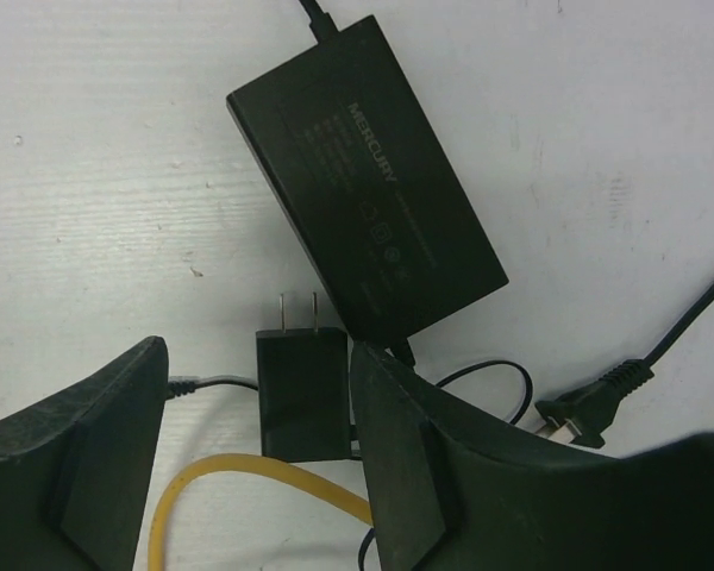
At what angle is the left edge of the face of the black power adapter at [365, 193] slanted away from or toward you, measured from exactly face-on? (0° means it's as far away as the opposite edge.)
10 deg toward
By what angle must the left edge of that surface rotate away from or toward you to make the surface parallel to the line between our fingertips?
turn it 1 deg toward me
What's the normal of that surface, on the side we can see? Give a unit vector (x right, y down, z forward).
x=0.15, y=0.11, z=-0.98
